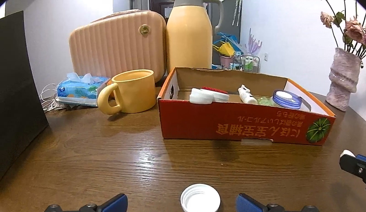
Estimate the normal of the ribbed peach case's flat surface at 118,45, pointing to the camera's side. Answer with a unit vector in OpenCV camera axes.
(0.00, 0.42, -0.91)

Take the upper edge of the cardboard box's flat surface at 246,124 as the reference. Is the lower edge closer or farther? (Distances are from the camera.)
farther

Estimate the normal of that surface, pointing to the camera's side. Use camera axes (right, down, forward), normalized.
(-0.05, 0.47, -0.88)

